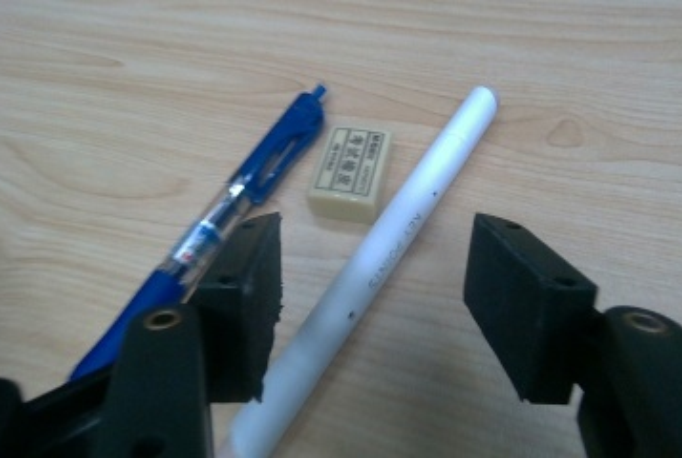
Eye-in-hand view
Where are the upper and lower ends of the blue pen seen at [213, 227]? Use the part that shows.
[328, 91] and [80, 385]
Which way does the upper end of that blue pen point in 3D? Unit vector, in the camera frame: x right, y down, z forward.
(0.51, -0.75, 0.42)
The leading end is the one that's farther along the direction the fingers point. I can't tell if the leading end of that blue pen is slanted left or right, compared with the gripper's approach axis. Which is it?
right
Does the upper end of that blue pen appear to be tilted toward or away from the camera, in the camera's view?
away from the camera
